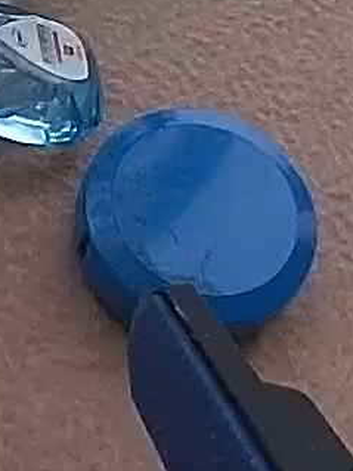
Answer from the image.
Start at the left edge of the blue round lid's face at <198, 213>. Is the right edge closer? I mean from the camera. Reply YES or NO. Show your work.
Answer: Normal (right, down, forward): x=0.28, y=-0.49, z=-0.83
Result: NO
